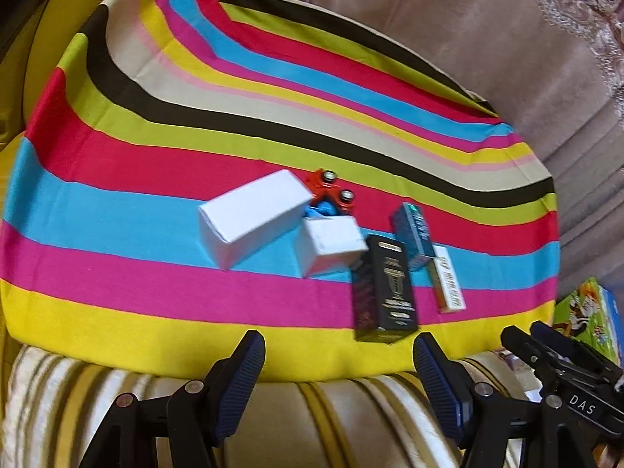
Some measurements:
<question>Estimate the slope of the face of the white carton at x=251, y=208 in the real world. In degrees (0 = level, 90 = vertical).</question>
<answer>2 degrees</answer>
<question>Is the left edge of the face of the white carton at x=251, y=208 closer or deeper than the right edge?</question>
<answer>Closer</answer>
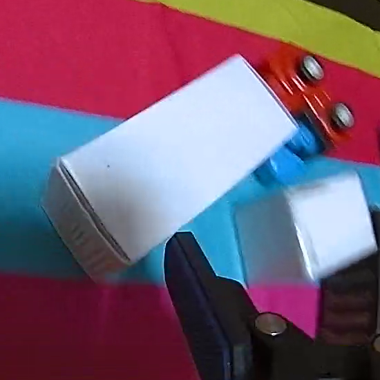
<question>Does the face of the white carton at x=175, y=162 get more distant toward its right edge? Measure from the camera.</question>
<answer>Yes</answer>
